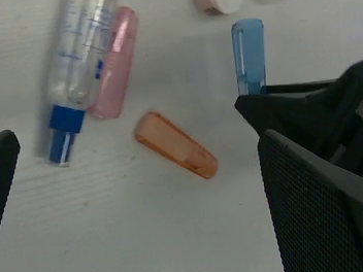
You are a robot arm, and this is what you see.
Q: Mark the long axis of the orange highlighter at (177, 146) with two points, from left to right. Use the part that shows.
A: (140, 120) and (215, 173)
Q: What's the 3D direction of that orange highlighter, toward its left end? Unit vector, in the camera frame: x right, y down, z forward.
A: (-0.67, -0.48, -0.57)
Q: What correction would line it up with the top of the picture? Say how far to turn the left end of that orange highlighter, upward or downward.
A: Turn it down by 35 deg.
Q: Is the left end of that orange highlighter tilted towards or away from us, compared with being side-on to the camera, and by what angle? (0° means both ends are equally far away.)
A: Towards by 35 deg.
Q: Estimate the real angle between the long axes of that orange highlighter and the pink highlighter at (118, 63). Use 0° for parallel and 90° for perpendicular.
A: 71 deg.
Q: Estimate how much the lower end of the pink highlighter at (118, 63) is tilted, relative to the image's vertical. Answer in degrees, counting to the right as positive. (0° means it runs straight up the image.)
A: -11
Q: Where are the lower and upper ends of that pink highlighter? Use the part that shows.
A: (107, 119) and (129, 7)
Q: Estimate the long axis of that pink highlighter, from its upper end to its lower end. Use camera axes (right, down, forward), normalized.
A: (-0.17, 0.98, -0.06)
